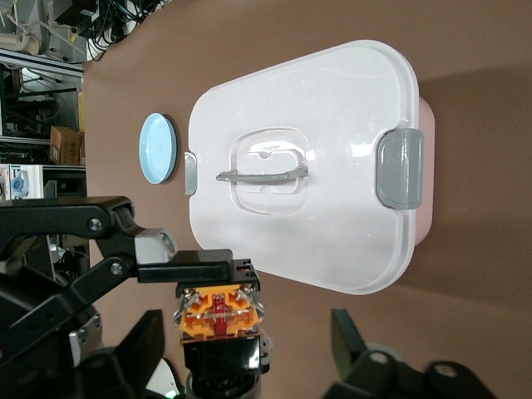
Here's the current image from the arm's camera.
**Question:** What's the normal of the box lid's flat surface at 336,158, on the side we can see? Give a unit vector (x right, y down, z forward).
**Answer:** x=-0.70, y=0.04, z=-0.71

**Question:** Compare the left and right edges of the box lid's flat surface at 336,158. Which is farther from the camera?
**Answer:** The left edge.

